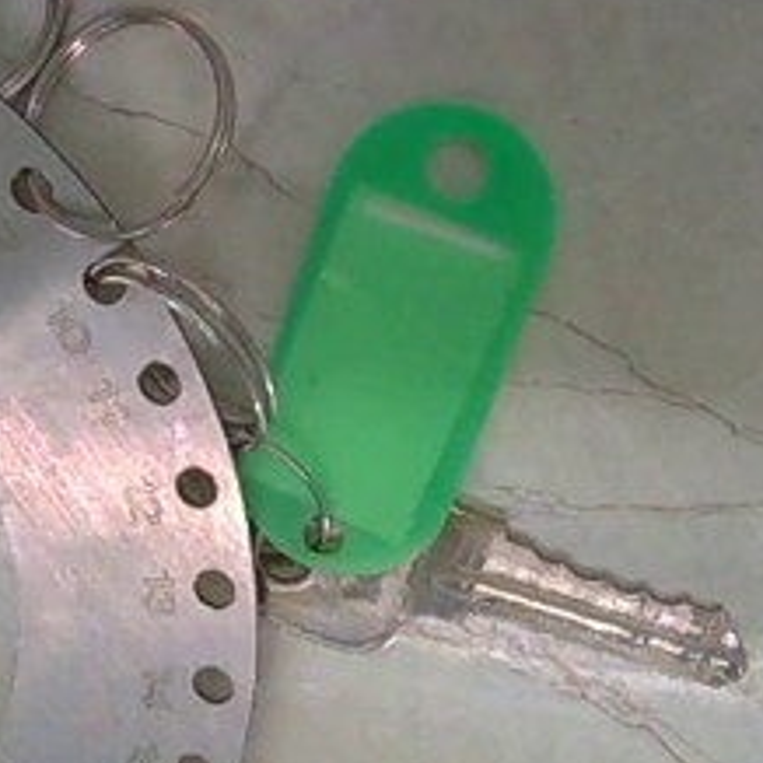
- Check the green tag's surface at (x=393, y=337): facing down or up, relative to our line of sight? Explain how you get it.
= Normal (right, down, forward): (-0.08, 0.26, -0.96)
Result: Down
